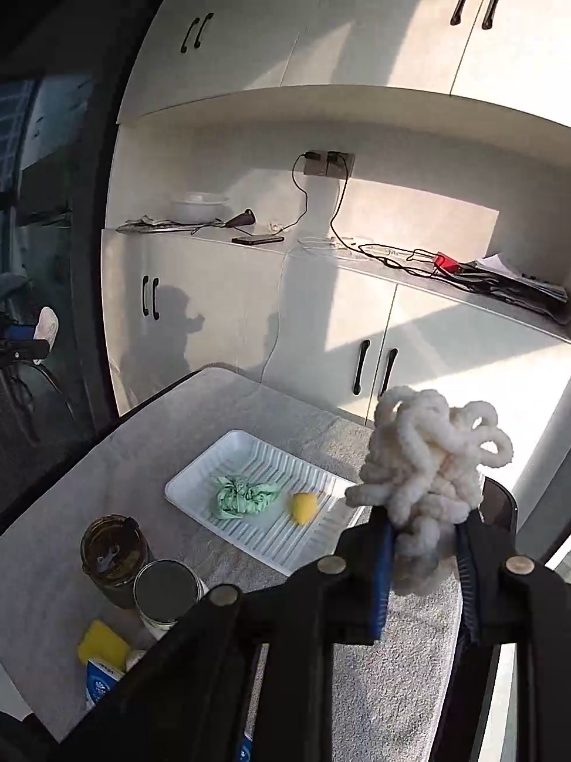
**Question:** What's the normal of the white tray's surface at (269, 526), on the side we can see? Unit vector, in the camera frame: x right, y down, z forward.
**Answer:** (0.07, -0.86, -0.50)

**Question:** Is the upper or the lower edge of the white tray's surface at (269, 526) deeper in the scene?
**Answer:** the upper edge

